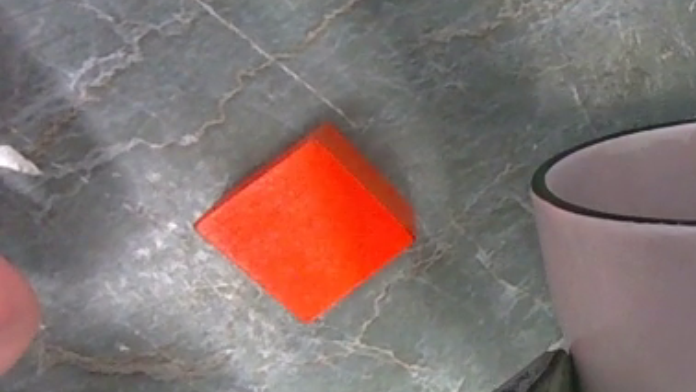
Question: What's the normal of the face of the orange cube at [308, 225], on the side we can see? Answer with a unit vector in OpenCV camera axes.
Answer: (-0.05, 0.22, -0.97)

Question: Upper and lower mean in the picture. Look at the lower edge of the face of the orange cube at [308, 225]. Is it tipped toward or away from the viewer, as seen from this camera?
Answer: Away from the viewer.

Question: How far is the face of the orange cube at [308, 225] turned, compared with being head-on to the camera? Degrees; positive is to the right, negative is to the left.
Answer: -5

